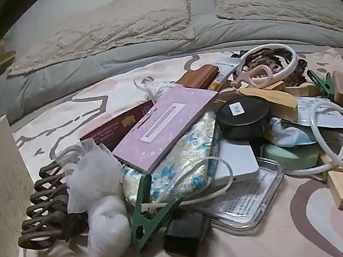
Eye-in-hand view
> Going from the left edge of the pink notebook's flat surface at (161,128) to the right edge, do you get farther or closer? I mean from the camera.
Closer
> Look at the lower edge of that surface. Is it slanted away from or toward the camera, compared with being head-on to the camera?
Toward
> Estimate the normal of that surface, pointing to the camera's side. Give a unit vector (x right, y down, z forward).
(-0.45, -0.69, -0.56)
